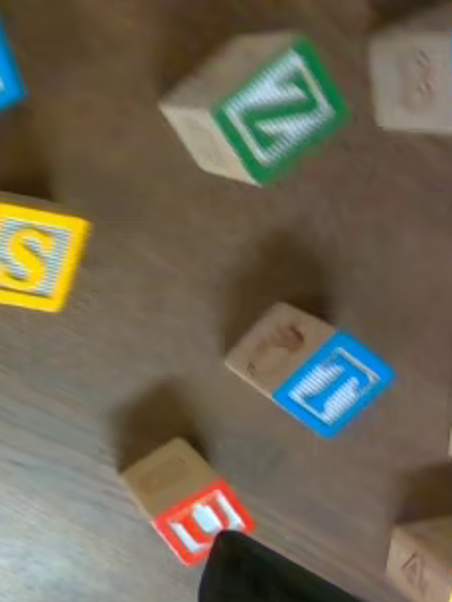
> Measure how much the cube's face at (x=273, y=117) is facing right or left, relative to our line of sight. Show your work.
Normal (right, down, forward): x=0.48, y=0.32, z=-0.82
Result: 32 degrees right
